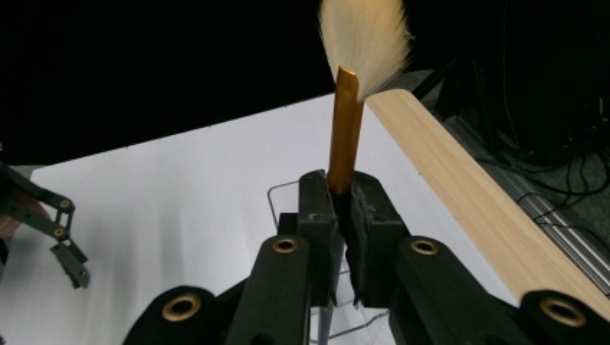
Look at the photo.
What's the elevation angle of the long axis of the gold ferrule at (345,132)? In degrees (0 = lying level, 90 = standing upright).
66 degrees
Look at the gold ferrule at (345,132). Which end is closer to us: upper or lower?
upper
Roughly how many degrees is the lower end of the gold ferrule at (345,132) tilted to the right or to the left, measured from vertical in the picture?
left by 5 degrees
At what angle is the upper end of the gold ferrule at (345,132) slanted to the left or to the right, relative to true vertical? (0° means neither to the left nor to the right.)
right by 1 degree
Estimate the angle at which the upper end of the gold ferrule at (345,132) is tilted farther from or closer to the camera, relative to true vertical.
farther by 24 degrees
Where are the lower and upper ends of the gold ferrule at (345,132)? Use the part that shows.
(340,193) and (351,67)
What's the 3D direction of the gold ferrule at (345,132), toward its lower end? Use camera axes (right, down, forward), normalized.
x=-0.03, y=0.89, z=0.45
